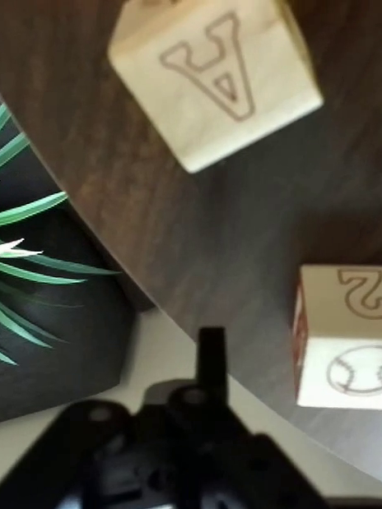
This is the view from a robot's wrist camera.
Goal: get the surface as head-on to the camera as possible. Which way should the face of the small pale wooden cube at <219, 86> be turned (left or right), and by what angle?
Turn it right by 2 degrees
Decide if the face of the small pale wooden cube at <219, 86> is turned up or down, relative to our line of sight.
Down
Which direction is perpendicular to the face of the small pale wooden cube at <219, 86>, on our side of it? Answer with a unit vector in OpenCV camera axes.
(-0.07, 0.63, -0.78)
